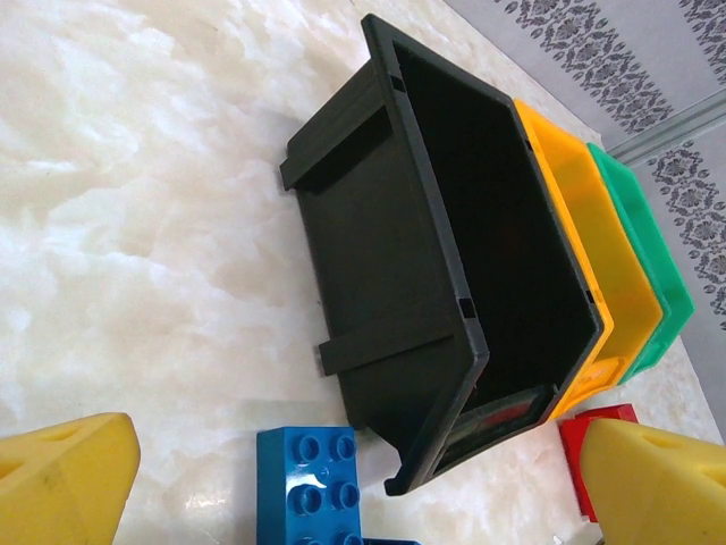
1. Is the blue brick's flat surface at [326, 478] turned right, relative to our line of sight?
Yes.
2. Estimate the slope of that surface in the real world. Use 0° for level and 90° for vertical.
2 deg.
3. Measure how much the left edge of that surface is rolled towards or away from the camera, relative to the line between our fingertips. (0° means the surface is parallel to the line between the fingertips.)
Towards the camera by 39 deg.
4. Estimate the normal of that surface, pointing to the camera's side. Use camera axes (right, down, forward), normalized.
(0.64, -0.35, -0.68)
